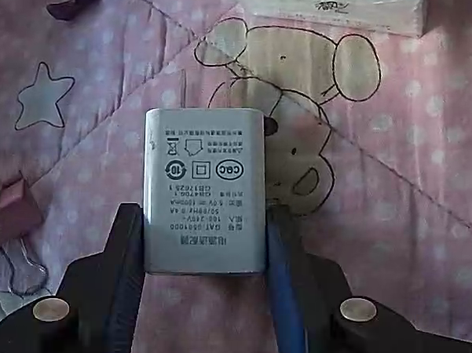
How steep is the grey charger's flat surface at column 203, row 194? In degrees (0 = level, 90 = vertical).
23°
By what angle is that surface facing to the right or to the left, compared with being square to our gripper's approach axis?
To the left by 3°
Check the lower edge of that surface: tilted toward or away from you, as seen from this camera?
Toward me
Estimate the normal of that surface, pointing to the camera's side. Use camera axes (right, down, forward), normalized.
x=0.03, y=-0.19, z=-0.98
